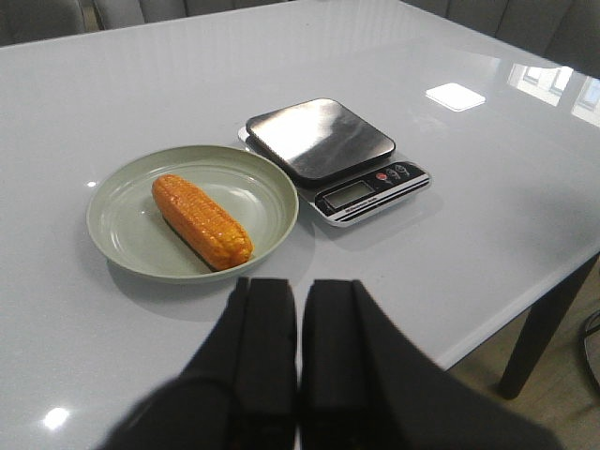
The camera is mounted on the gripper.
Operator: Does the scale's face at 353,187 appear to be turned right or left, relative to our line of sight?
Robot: Right.
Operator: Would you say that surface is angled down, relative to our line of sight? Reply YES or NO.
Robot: NO
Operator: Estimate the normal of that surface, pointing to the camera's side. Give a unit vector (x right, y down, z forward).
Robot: x=0.13, y=-0.67, z=-0.73
